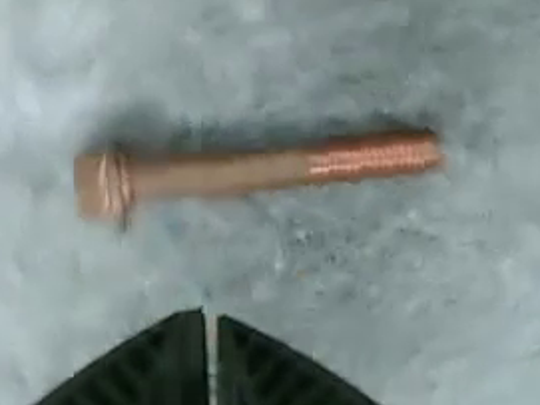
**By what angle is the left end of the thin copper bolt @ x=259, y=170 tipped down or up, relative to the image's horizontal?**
Down by 7 degrees.

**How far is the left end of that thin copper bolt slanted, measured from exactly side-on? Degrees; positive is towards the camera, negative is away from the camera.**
-2

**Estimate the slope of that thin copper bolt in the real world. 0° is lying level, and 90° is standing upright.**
0 degrees.

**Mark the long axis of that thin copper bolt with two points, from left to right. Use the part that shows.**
x=76, y=192 and x=442, y=147

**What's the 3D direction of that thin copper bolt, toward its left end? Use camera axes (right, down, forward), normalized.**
x=-0.99, y=0.12, z=0.02

